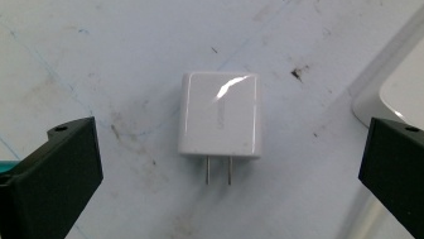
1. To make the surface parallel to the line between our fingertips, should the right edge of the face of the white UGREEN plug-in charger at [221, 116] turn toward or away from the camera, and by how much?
turn it 2 degrees away from the camera
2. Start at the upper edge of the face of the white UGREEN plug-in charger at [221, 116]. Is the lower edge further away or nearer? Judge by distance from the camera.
nearer
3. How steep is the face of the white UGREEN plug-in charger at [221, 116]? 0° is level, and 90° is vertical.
1 degree
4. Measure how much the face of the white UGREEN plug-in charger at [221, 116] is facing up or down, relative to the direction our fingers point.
31 degrees up
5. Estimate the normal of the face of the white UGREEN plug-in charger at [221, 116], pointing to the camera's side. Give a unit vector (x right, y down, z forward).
(-0.02, -0.25, -0.97)
